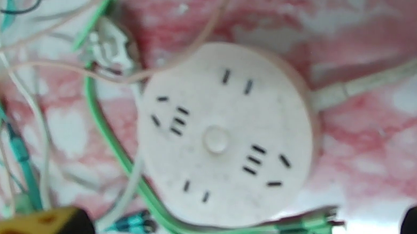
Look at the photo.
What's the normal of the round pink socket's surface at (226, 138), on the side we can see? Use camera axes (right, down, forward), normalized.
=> [-0.44, 0.15, -0.88]
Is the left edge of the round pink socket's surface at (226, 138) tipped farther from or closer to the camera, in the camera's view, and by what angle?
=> Farther by 24 deg
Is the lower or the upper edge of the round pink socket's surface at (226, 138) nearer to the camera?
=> Upper
